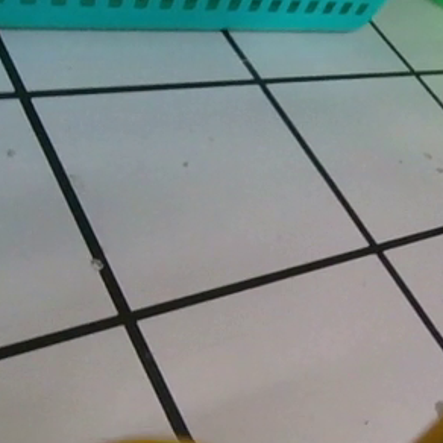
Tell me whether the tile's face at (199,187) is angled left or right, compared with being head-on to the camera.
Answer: right
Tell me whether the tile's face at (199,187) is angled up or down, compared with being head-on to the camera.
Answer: up
